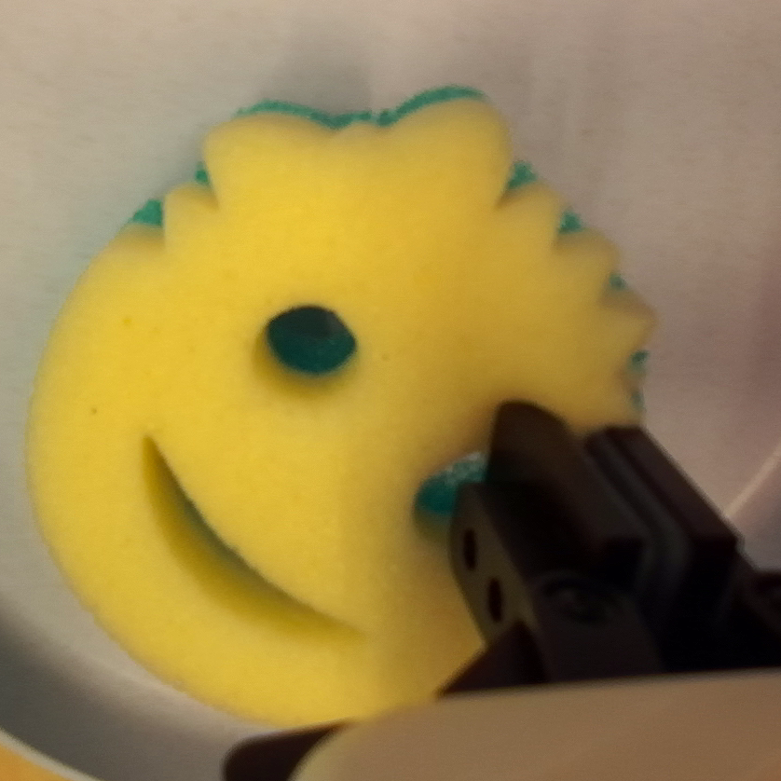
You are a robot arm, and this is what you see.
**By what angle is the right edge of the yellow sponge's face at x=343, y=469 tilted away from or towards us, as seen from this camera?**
away by 4 degrees

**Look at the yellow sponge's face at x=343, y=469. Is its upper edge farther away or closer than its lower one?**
closer

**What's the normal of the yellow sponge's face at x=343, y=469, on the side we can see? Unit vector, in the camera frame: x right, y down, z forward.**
(0.11, 0.24, -0.96)

